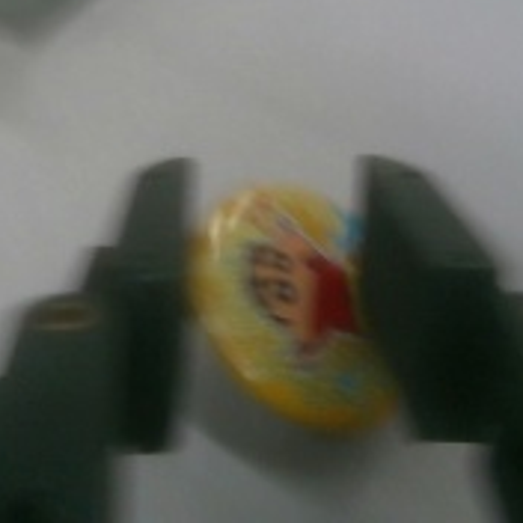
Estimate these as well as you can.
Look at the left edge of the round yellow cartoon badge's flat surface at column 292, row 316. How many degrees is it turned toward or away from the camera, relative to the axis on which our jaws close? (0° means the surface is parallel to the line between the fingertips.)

0 degrees

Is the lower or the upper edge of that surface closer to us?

Lower

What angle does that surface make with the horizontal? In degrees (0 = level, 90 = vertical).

8 degrees

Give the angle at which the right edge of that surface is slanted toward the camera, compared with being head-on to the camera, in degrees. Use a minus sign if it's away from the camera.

-7

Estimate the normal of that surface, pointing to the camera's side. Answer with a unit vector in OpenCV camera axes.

[0.07, -0.33, -0.94]

